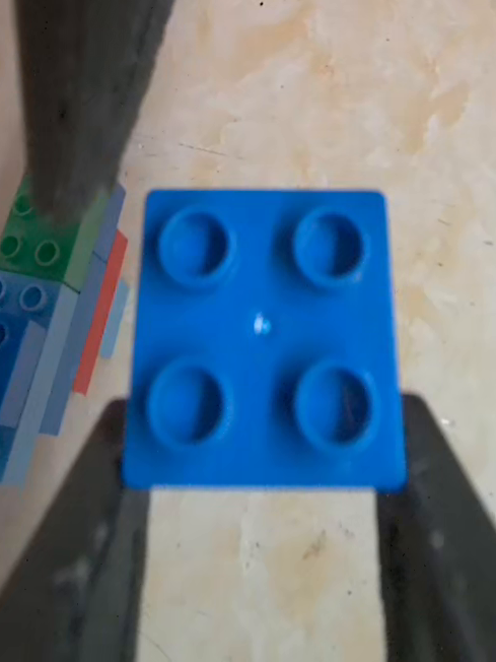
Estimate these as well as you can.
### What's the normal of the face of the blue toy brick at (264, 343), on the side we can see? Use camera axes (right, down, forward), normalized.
[-0.03, -0.03, -1.00]

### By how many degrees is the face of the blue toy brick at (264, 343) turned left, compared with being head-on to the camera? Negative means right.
0

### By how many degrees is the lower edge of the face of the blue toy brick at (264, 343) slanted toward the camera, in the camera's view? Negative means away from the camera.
1

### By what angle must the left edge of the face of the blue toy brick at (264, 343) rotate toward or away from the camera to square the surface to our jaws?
turn it toward the camera by 1°

